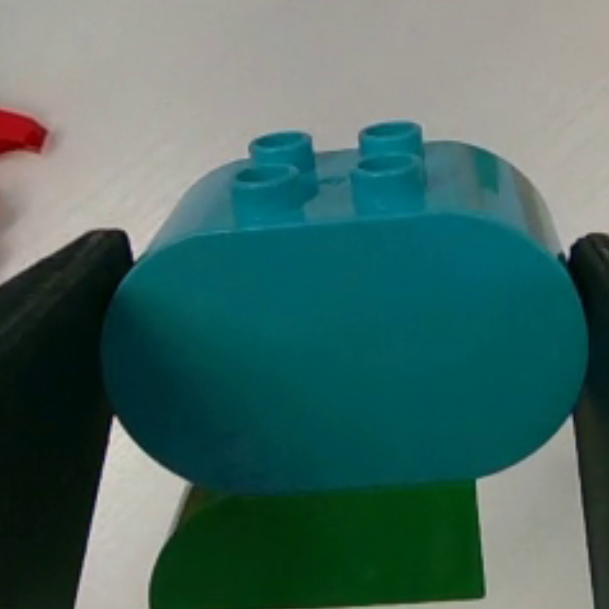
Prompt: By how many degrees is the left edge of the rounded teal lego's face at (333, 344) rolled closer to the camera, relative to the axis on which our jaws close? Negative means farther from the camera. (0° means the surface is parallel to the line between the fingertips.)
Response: -3

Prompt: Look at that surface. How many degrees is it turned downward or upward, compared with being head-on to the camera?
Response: Down by 25°

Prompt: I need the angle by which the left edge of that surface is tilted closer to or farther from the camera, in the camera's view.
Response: Farther by 5°

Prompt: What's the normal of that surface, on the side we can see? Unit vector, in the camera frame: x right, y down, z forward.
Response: (-0.11, 0.39, -0.91)

